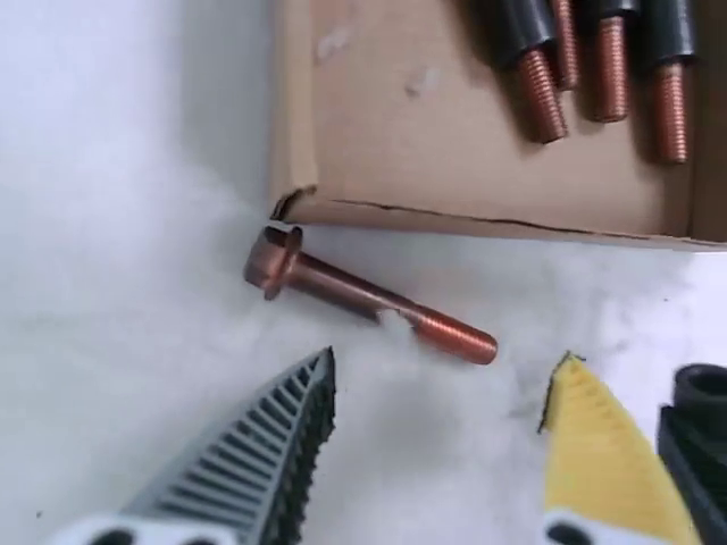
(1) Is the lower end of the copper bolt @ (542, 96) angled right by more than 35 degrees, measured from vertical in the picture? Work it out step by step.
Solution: Ends: lower (556, 140); upper (527, 51)
Result: No
